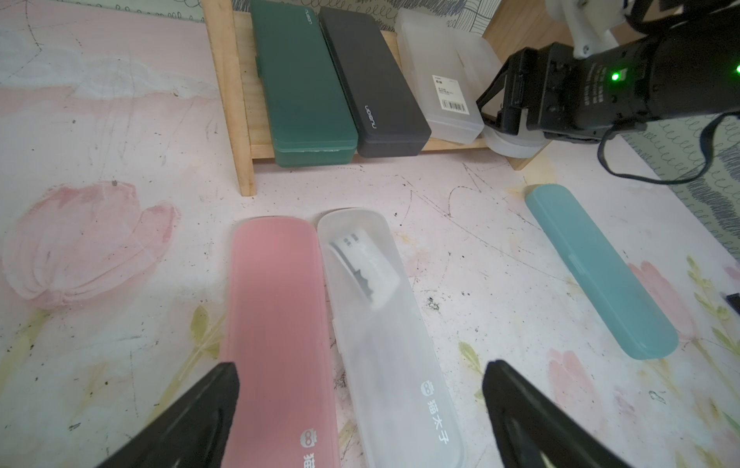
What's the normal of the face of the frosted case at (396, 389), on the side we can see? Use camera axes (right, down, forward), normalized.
x=0.23, y=-0.50, z=-0.83
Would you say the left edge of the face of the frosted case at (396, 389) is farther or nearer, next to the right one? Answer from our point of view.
nearer
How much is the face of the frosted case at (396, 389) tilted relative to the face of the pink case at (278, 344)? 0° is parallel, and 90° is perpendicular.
3°
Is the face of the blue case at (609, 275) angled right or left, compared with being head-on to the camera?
right
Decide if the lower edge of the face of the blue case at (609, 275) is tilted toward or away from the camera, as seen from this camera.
toward
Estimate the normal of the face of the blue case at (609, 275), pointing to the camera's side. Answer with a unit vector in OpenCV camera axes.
x=0.24, y=-0.50, z=-0.84
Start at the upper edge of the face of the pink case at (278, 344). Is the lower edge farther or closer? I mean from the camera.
closer
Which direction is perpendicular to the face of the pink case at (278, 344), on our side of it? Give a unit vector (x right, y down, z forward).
x=0.29, y=-0.50, z=-0.82
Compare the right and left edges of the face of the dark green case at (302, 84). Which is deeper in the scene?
right
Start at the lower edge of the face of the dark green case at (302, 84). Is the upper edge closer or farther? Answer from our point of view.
farther
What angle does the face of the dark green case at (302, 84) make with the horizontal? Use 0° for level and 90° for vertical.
1°
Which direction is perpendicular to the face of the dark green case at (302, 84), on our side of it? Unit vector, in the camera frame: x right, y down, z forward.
x=0.27, y=-0.47, z=-0.84
